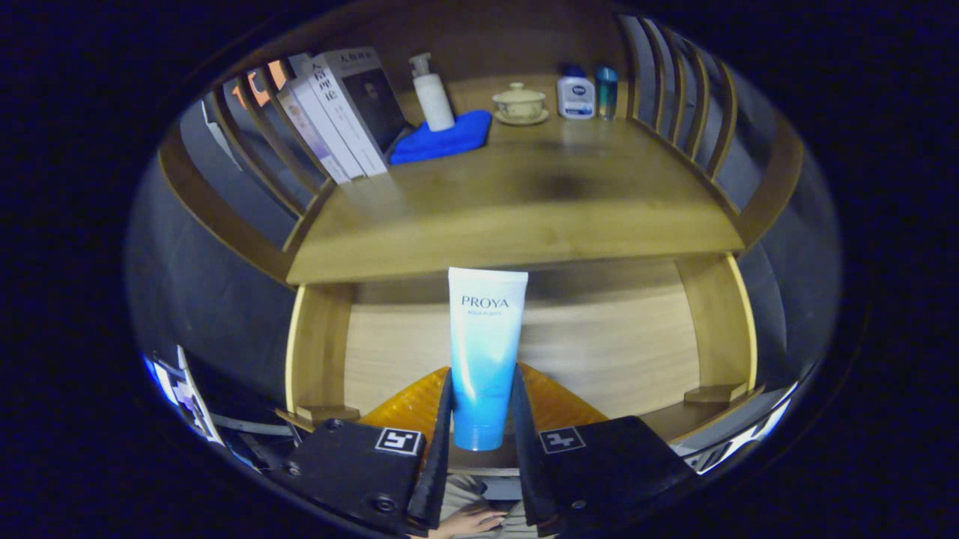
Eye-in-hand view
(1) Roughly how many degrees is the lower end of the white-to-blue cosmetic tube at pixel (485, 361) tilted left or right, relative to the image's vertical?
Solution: 4° left.
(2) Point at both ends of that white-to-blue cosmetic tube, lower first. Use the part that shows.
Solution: (478, 450) and (491, 269)
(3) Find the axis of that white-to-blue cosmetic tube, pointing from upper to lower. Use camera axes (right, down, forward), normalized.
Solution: (-0.06, 0.97, -0.22)
